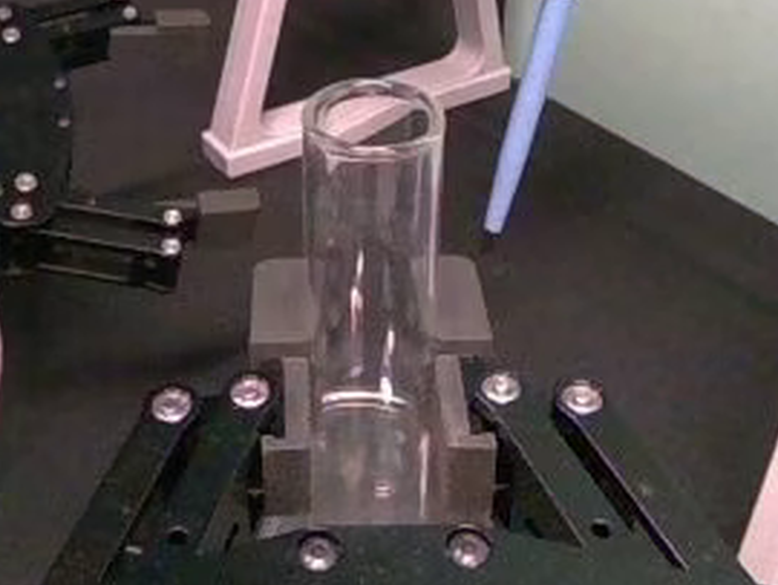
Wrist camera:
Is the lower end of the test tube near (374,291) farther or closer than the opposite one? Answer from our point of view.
Farther
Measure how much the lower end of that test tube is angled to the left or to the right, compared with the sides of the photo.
2 deg right
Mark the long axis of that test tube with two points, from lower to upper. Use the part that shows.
(381,523) and (367,81)
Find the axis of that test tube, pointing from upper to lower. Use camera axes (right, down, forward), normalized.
[0.01, 0.87, 0.50]
